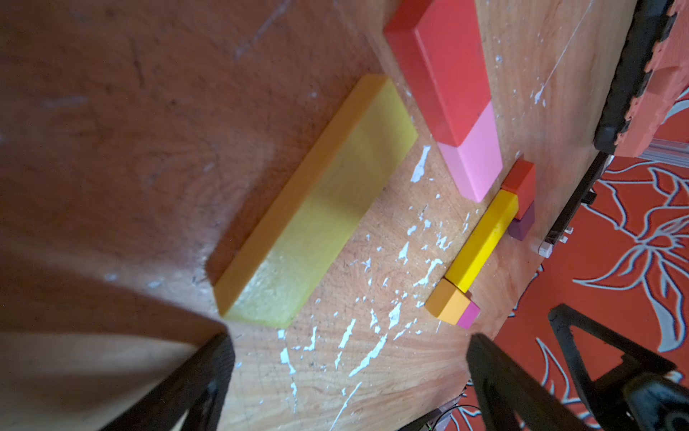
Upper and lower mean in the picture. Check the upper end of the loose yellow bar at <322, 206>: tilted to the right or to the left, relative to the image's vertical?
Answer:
Right.
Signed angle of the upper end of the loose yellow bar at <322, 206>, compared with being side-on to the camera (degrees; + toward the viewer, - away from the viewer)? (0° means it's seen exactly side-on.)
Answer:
-1
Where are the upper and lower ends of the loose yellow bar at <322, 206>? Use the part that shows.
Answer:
<404, 91> and <236, 327>
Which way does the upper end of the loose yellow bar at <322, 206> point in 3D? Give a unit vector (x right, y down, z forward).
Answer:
x=0.60, y=-0.80, z=0.03
